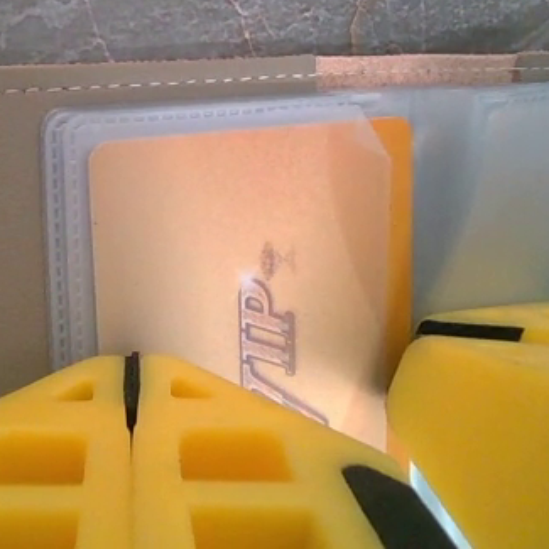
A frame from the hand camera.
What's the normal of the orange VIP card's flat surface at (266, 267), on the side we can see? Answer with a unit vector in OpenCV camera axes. (0.52, 0.26, -0.81)
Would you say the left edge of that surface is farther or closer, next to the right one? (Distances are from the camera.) closer
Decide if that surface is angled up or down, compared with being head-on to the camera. down
